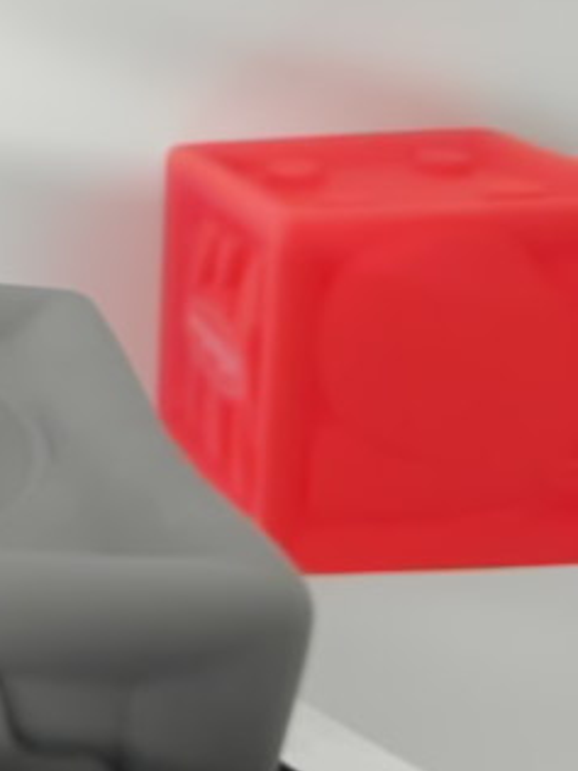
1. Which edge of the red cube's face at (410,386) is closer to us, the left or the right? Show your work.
Normal (right, down, forward): (0.31, 0.38, -0.87)
Result: Left.
